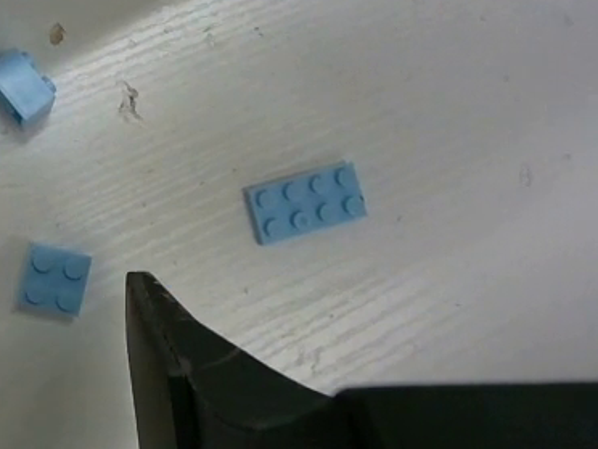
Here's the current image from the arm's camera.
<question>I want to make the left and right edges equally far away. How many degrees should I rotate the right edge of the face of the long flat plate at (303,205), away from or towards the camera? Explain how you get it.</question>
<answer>Normal (right, down, forward): (0.43, 0.03, -0.90)
Result: turn it 26° towards the camera</answer>
